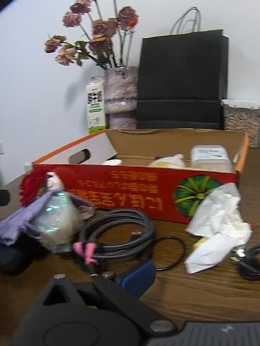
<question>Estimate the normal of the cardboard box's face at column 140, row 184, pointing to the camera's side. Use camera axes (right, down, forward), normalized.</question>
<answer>[-0.48, 0.40, -0.78]</answer>
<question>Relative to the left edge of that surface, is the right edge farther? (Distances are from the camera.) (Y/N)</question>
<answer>N</answer>
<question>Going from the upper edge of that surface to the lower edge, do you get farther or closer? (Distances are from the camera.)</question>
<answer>Farther.</answer>
